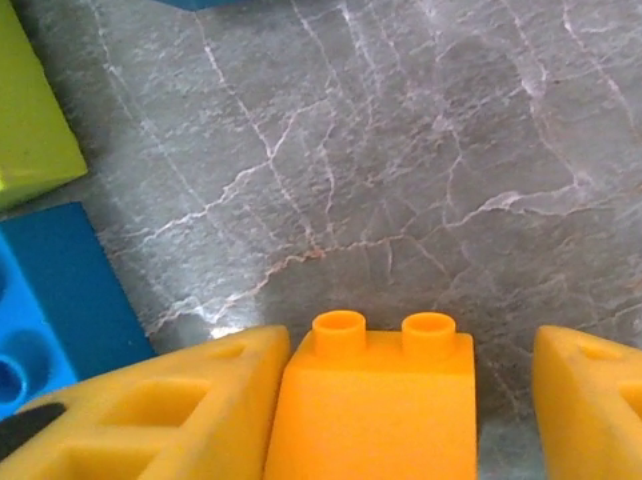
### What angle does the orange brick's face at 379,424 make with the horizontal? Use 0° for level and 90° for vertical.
15 degrees

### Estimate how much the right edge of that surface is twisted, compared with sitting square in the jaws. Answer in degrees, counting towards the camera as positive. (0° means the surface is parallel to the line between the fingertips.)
4

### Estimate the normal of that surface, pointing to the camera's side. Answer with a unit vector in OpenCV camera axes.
x=-0.24, y=0.00, z=-0.97

